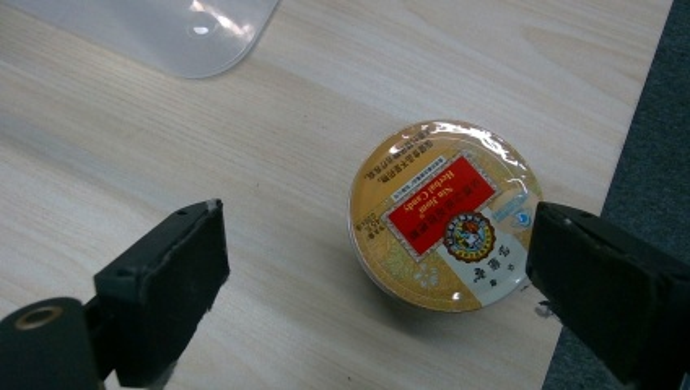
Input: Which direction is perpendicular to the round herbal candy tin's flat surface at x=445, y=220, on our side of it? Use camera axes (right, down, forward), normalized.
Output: (-0.03, -0.18, -0.98)
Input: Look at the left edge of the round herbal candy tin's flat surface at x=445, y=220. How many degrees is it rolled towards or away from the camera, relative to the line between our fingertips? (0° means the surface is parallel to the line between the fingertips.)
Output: 2° away from the camera
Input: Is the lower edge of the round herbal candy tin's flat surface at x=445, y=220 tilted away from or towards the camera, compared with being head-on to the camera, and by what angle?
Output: 7° towards the camera
